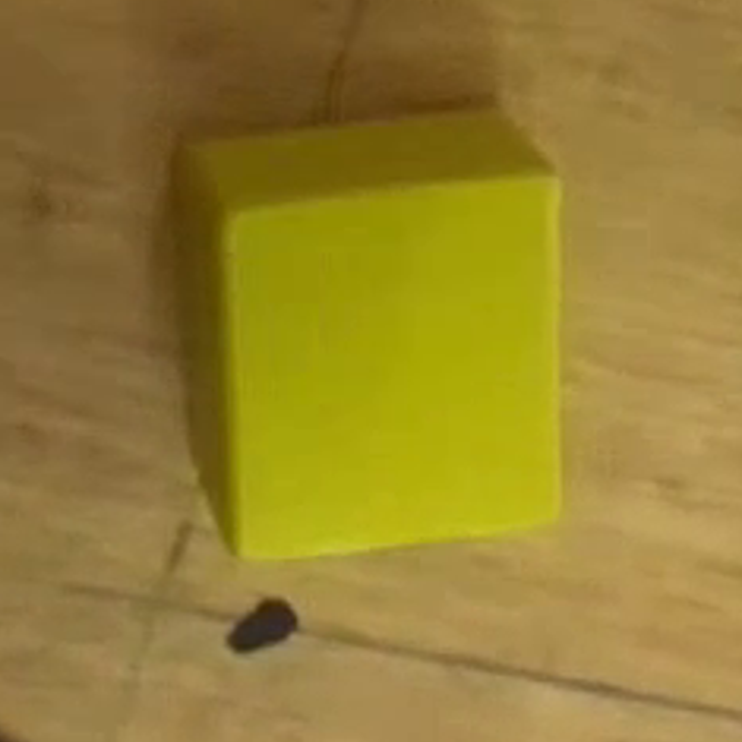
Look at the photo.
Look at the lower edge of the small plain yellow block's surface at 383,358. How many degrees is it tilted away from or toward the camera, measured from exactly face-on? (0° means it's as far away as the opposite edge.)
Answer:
26 deg away from the camera
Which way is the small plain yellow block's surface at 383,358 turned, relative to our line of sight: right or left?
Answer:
right
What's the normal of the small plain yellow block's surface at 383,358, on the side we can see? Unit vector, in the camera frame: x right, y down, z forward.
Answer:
x=0.24, y=0.43, z=-0.87
